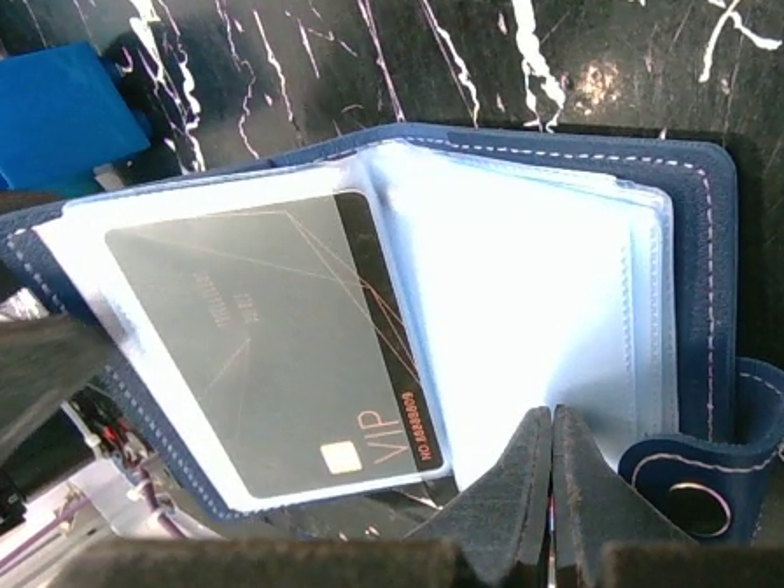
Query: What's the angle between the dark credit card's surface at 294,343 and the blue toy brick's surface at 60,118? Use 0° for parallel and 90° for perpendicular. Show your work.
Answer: Normal (right, down, forward): [-0.07, 0.57, -0.82]
Other normal: [0.57, -0.12, -0.81]
Result: 56 degrees
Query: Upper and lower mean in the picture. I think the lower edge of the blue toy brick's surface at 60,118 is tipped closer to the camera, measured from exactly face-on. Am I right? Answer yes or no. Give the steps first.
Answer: Normal (right, down, forward): [0.57, -0.12, -0.81]
Result: yes
